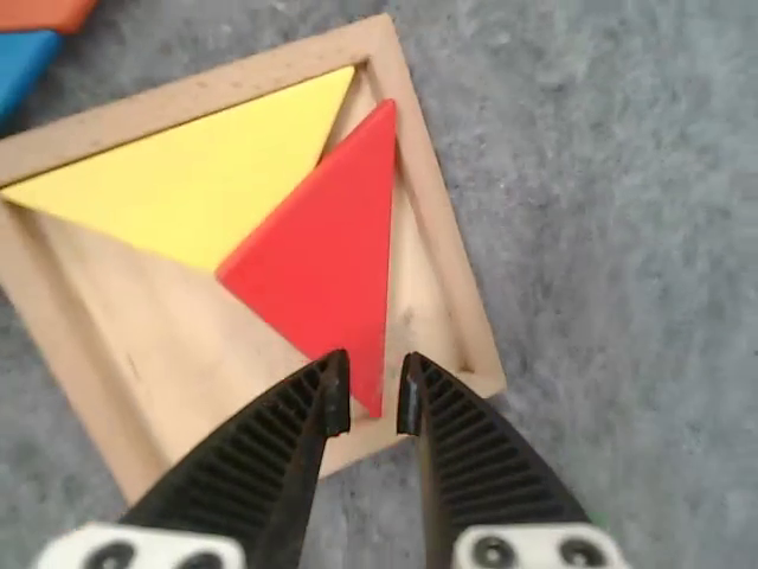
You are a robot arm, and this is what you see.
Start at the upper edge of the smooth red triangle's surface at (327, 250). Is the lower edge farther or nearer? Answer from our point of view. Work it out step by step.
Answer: Normal (right, down, forward): (0.35, 0.24, -0.90)
Result: farther
